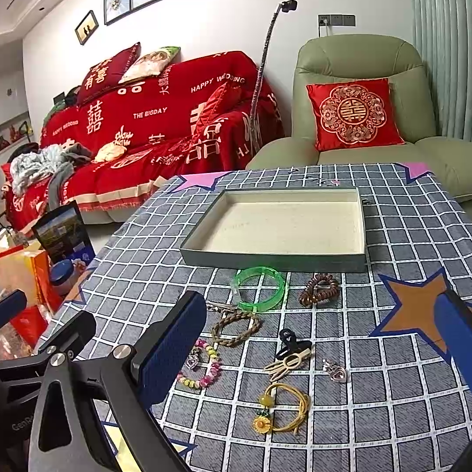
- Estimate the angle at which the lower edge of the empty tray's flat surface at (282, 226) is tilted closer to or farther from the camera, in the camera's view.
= 56° closer
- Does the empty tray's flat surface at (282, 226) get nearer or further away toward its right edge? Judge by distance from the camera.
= nearer
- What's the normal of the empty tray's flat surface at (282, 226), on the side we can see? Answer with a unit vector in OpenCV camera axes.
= (-0.21, -0.80, -0.56)
